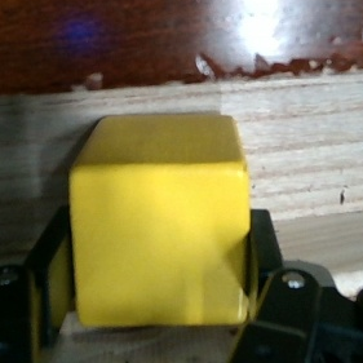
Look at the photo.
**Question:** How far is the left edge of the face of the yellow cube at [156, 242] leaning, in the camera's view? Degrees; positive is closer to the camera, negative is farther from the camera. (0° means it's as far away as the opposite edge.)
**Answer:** -4

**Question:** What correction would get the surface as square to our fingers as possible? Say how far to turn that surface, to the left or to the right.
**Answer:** 0 degrees

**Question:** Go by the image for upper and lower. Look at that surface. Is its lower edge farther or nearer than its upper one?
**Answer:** farther

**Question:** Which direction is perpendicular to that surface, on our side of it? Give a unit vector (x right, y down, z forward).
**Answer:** x=-0.03, y=0.30, z=-0.95

